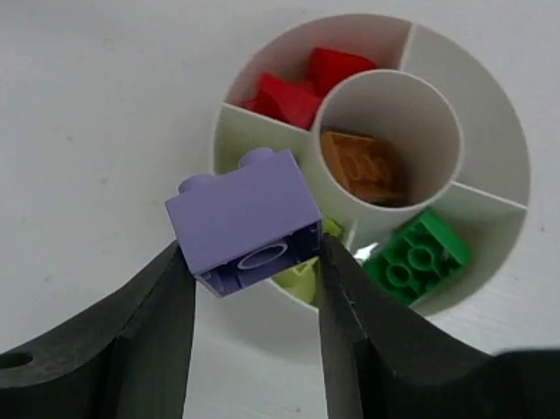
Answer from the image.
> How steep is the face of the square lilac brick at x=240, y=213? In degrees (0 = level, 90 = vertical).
12 deg
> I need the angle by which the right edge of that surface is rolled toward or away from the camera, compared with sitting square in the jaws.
5 deg toward the camera
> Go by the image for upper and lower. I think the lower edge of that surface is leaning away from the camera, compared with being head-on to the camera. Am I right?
No
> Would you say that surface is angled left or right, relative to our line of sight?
Left
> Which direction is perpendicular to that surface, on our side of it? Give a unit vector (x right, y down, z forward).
[-0.10, -0.30, -0.95]
